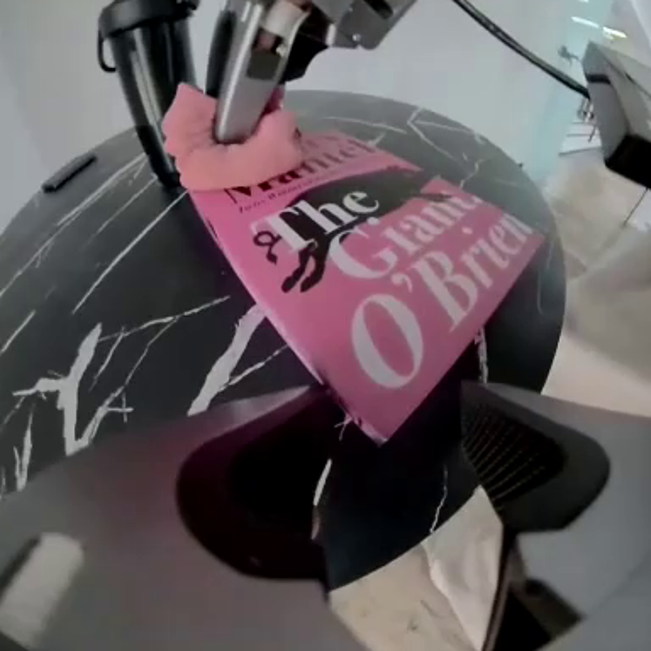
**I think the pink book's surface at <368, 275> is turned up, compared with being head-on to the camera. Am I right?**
yes

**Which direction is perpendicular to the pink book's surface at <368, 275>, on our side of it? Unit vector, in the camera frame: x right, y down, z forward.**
(-0.12, -0.49, -0.87)

